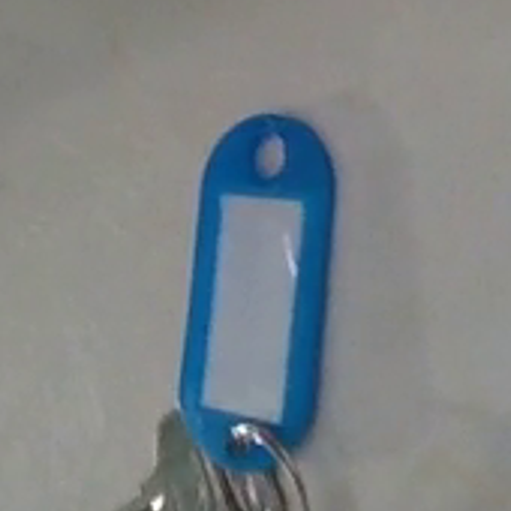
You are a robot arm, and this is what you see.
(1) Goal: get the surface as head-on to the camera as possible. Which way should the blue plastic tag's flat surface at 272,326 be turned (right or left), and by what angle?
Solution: turn it right by 38°
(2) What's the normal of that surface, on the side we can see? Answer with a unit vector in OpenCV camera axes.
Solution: (-0.62, -0.02, -0.78)
